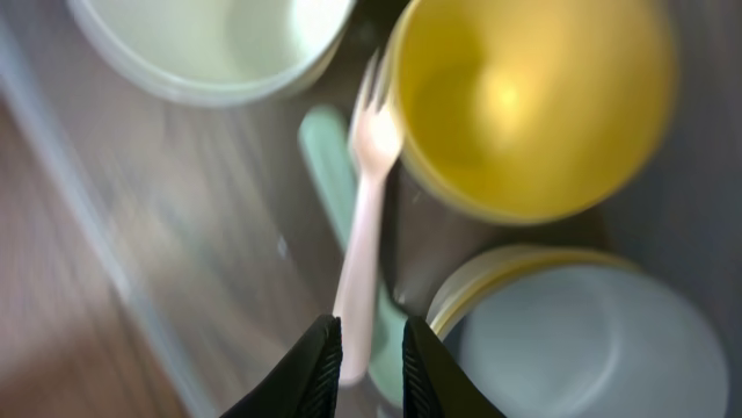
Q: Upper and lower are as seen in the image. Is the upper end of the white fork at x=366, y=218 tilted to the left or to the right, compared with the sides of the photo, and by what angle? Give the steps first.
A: Ends: upper x=381, y=54; lower x=351, y=385
Result: To the right by 5°.
